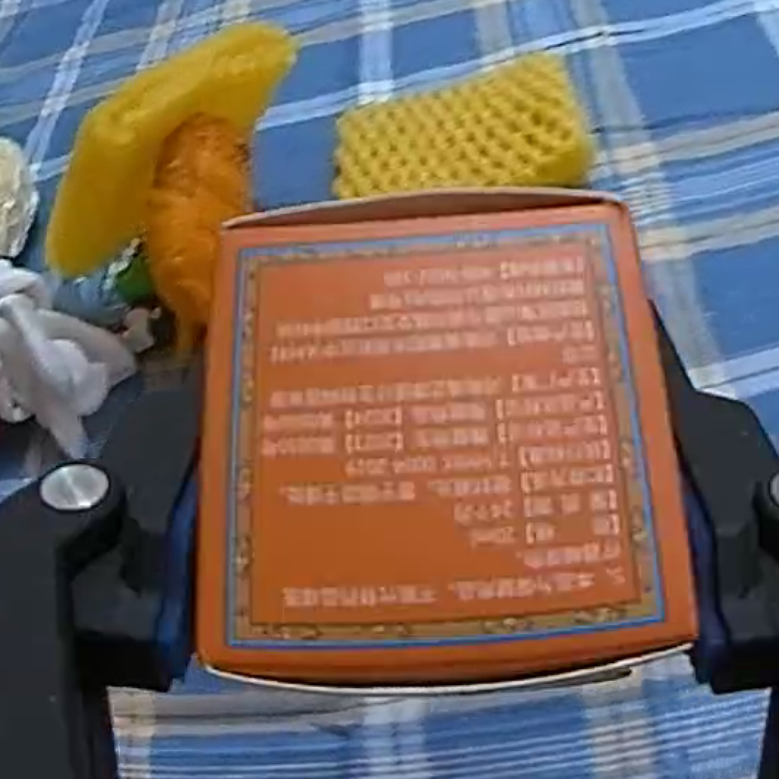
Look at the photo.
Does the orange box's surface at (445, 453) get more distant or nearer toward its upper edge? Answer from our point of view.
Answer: More distant
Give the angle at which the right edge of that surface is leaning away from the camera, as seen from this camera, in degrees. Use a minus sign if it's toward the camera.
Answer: -1
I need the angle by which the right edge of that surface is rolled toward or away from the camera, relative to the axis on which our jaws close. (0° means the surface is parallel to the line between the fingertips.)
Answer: 2 degrees toward
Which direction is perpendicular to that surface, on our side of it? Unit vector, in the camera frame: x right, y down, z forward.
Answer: (-0.08, -0.32, -0.94)
